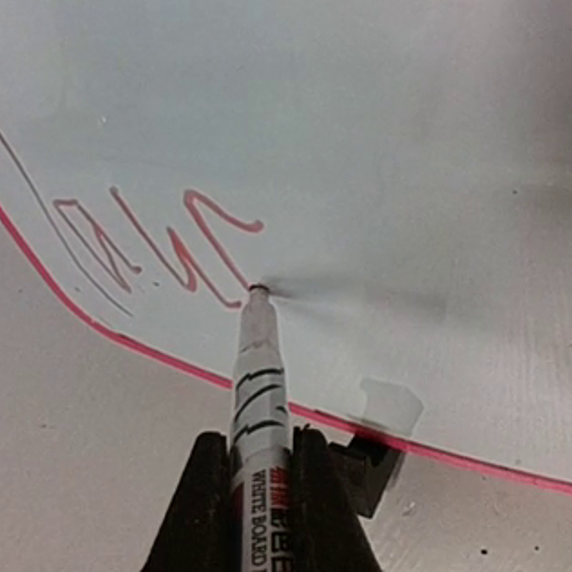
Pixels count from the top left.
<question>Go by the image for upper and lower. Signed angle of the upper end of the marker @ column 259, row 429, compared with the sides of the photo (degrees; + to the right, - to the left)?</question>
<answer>-1</answer>
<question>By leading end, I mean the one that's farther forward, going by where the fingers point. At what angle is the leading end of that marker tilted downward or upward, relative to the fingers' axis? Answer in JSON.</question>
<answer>{"direction": "down", "degrees": 13}</answer>
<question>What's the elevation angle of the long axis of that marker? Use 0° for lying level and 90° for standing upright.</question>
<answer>42 degrees</answer>
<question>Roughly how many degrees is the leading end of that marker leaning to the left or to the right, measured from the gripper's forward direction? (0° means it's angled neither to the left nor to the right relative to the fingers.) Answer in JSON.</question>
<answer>{"direction": "left", "degrees": 1}</answer>
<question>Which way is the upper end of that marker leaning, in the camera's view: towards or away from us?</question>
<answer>away</answer>
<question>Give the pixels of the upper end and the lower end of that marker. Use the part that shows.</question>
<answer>column 258, row 286 and column 261, row 571</answer>
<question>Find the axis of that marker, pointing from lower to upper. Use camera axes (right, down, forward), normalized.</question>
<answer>(-0.04, -0.45, 0.89)</answer>
